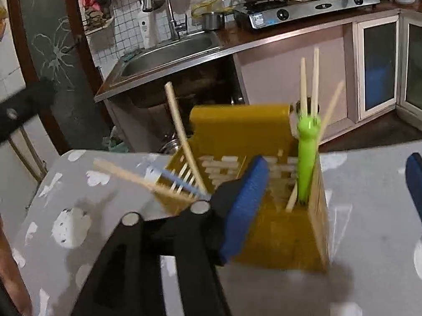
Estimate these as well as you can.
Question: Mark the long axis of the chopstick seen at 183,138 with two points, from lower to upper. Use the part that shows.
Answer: 204,193 and 167,82

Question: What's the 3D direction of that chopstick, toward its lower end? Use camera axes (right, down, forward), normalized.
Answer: (0.34, 0.93, 0.10)

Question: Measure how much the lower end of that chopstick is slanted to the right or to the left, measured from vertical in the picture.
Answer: Right by 19°

